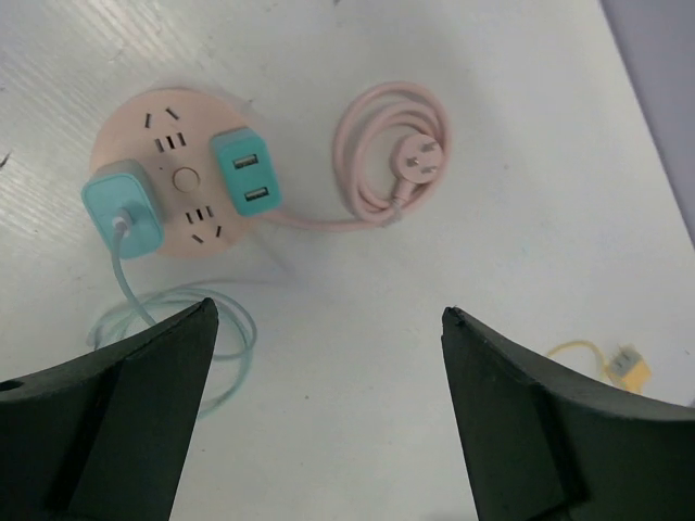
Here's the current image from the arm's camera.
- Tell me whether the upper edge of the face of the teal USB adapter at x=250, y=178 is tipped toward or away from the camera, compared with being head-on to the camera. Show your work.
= Normal (right, down, forward): (0.35, 0.39, -0.85)
Result: Toward.
